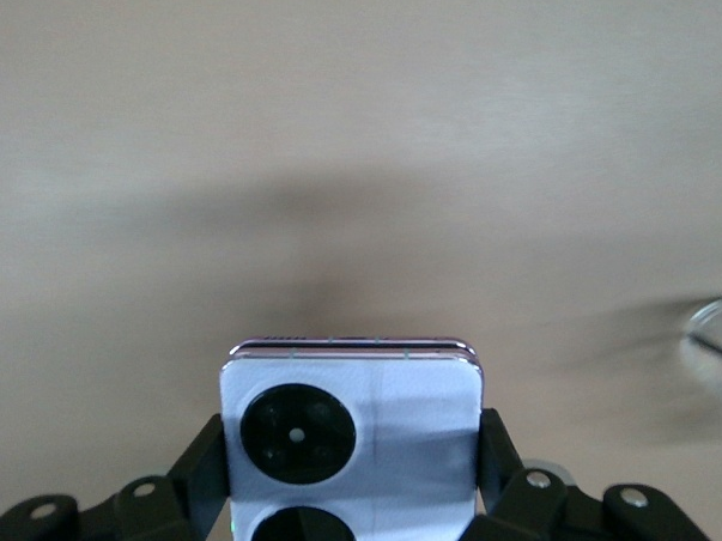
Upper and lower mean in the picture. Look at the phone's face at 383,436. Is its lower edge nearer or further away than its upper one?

Further away.

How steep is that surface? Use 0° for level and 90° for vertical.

6 degrees.

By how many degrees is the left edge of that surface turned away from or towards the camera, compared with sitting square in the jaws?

3 degrees towards.

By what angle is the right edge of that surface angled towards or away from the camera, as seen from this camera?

4 degrees away.

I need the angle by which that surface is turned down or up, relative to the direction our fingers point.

4 degrees down.

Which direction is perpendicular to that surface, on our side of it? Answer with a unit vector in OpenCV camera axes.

[0.01, 0.22, -0.98]

